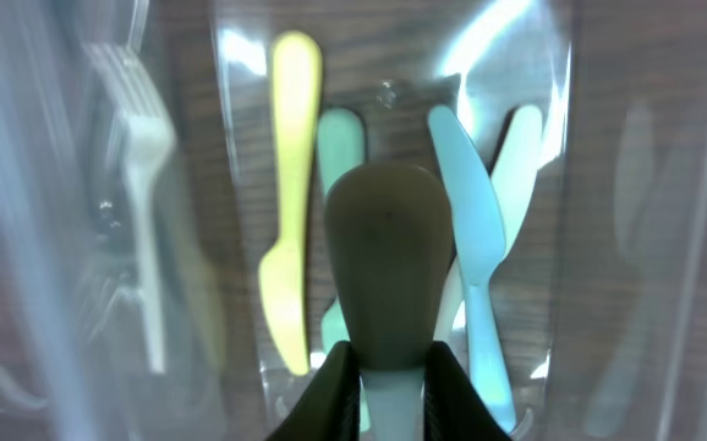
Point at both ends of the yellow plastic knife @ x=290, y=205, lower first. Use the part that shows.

x=280, y=375 and x=301, y=32

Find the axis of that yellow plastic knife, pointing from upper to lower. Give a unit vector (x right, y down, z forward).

[-0.10, 0.95, 0.30]

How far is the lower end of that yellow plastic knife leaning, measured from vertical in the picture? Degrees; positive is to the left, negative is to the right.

3

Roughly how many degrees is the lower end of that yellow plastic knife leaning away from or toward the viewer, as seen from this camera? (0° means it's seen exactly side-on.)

Away from the viewer by 19 deg.

